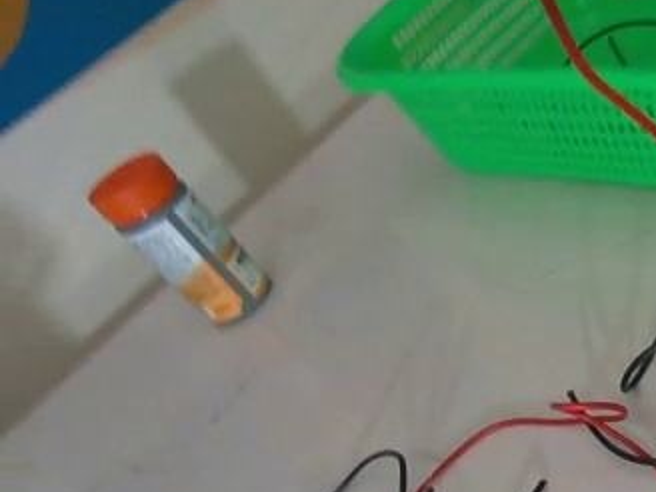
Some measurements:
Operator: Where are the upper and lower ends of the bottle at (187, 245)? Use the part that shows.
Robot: (116, 169) and (251, 313)
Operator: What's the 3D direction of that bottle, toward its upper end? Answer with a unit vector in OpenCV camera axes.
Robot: (-0.54, -0.74, -0.40)
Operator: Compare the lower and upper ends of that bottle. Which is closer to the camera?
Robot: The upper end
